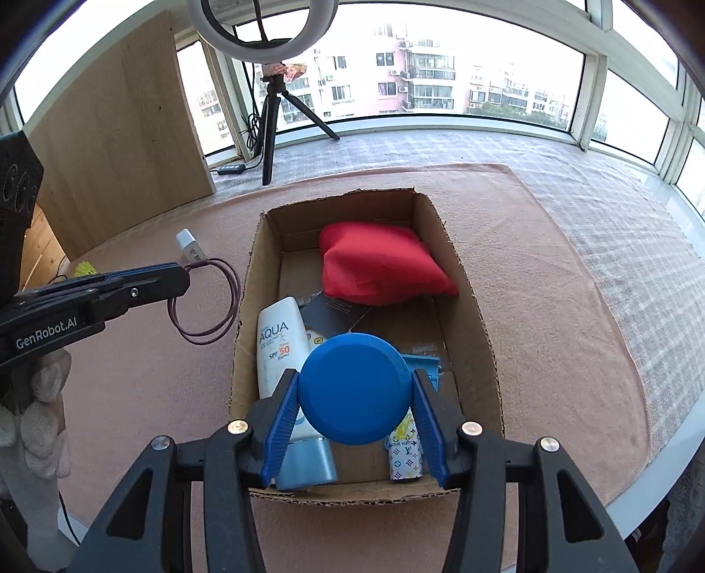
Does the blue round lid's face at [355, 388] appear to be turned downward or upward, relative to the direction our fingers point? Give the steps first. Normal (right, down, forward): x=-0.04, y=-0.38, z=-0.92
Fingers: x=0.00, y=-0.19, z=0.98
Result: Up.
